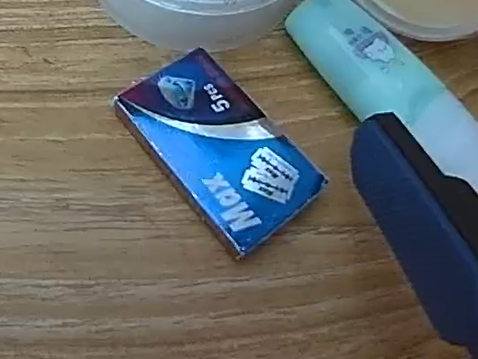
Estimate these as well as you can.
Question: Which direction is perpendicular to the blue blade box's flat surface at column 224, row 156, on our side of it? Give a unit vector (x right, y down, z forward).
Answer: (0.18, -0.36, -0.92)

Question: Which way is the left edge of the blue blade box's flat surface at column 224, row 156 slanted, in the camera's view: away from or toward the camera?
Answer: Toward

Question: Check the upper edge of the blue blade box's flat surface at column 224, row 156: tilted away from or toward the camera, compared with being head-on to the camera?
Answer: Away

